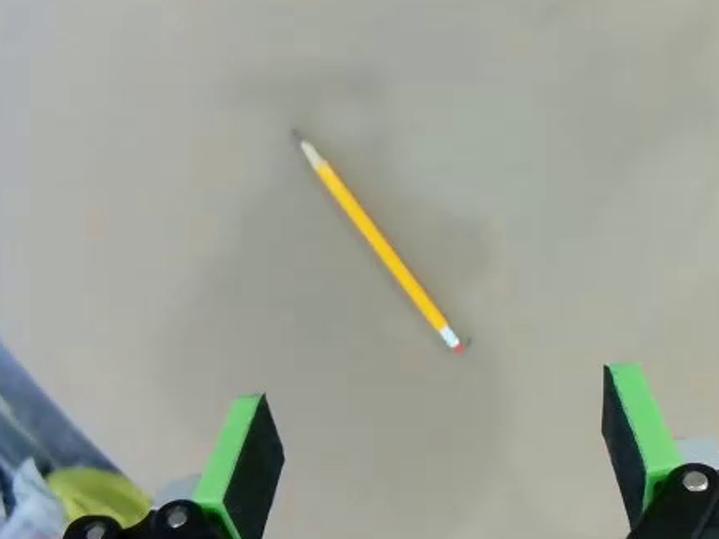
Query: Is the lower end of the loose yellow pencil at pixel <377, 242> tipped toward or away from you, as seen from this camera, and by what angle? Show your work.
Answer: Ends: lower <461, 352>; upper <295, 131>
Axis, upper to lower (right, down, forward): x=0.60, y=0.78, z=0.15
Result: Away by 8 degrees.
